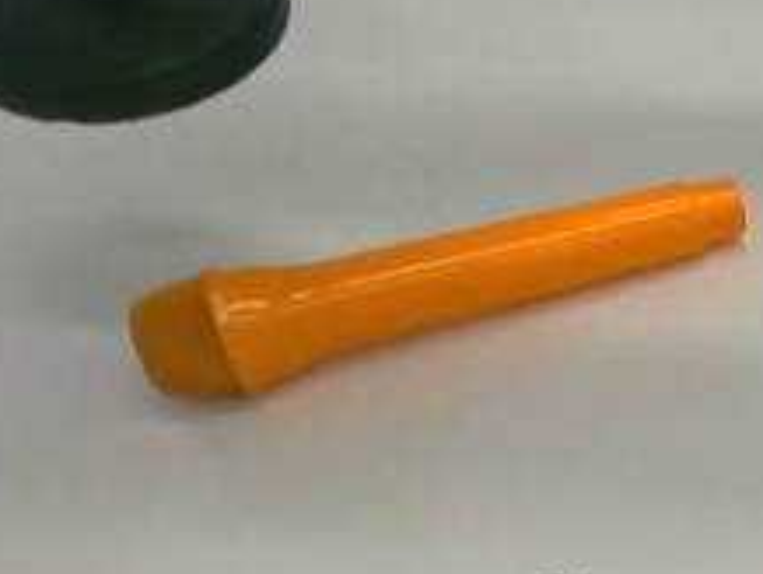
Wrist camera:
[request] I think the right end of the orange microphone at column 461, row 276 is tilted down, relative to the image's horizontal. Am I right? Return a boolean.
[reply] false
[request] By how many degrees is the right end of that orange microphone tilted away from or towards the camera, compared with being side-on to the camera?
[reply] away by 4°
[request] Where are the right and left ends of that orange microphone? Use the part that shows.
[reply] column 743, row 205 and column 139, row 358
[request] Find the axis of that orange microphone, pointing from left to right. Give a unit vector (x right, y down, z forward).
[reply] [0.96, -0.28, 0.02]
